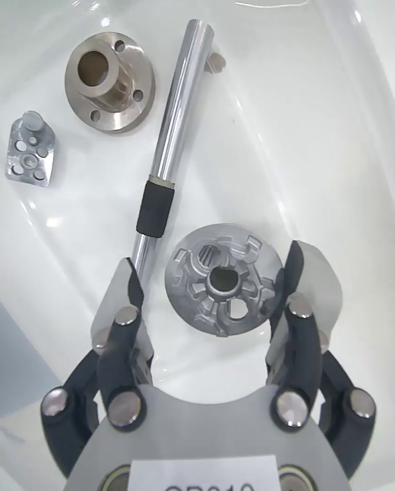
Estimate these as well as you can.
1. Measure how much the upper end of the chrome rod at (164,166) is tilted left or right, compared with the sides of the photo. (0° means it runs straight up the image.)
14 degrees right
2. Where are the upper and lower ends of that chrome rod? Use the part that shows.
(202,20) and (137,287)
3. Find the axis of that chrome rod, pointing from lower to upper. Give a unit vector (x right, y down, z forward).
[0.26, -0.92, -0.29]
